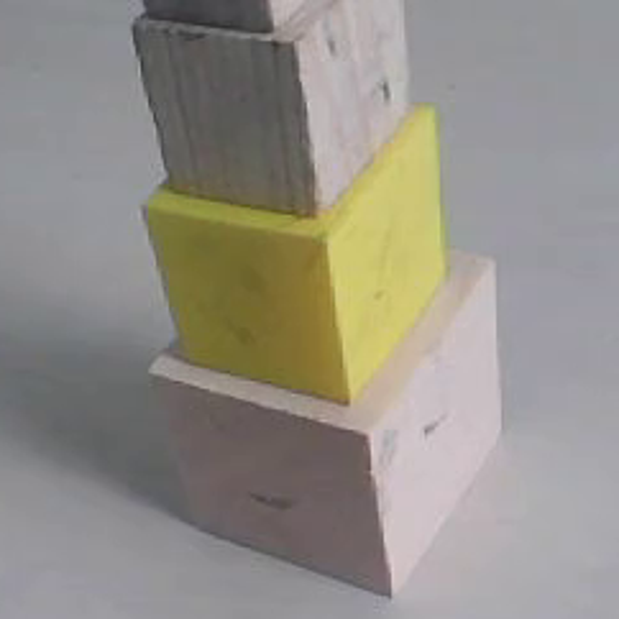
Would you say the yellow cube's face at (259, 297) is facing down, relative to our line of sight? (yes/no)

Yes

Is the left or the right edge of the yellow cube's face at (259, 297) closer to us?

Right

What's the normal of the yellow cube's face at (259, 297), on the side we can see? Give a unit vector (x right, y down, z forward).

(-0.48, 0.60, -0.65)

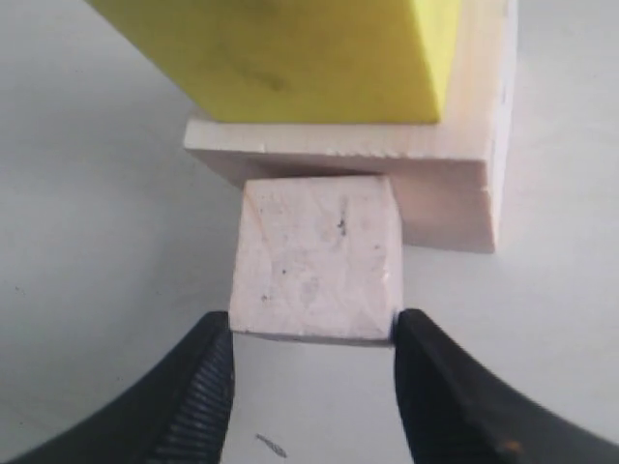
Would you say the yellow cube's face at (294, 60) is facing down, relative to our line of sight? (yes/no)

Yes

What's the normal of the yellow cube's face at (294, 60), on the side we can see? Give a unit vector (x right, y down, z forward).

(-0.20, 0.94, -0.27)

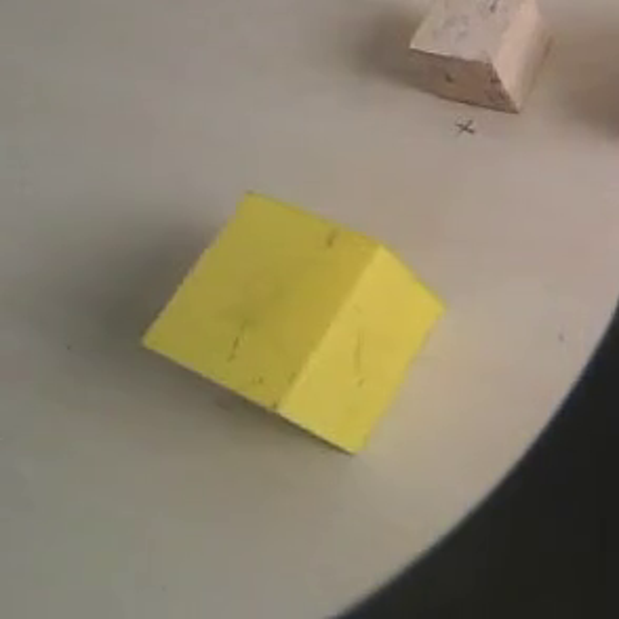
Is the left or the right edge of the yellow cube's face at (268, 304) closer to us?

Right

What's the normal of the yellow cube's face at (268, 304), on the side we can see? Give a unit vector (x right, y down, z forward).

(-0.45, -0.36, -0.82)

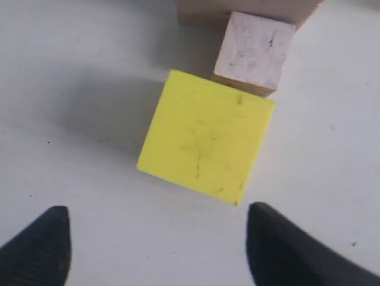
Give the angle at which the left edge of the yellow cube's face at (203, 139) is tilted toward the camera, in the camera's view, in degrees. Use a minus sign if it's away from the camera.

0

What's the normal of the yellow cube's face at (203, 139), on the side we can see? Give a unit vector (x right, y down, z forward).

(-0.04, 0.00, -1.00)

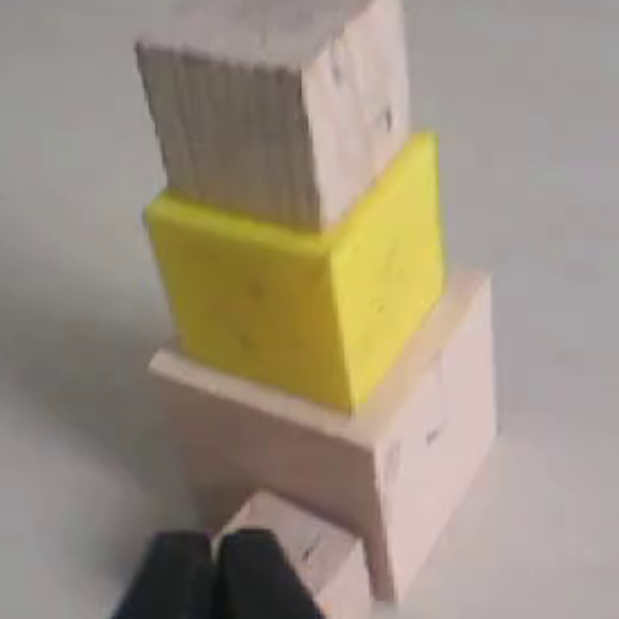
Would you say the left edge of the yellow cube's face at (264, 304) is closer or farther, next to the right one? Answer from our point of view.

Farther

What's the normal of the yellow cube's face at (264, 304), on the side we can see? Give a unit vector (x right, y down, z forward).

(-0.51, 0.60, -0.61)

